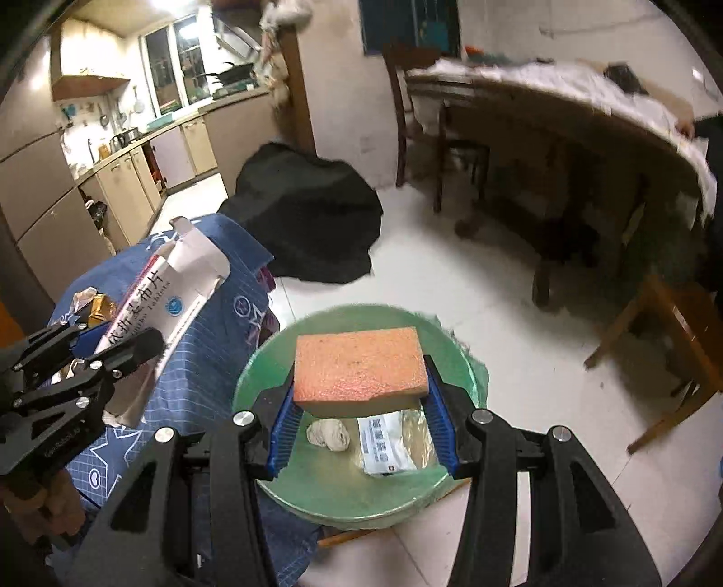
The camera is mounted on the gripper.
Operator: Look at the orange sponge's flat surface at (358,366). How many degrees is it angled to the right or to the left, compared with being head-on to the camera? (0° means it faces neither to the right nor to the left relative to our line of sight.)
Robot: Left by 8 degrees
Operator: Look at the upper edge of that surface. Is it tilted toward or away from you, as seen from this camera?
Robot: Away
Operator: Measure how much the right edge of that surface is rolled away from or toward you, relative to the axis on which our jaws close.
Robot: Toward by 6 degrees
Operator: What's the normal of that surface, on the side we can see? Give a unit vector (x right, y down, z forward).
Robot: (-0.12, -0.67, -0.74)
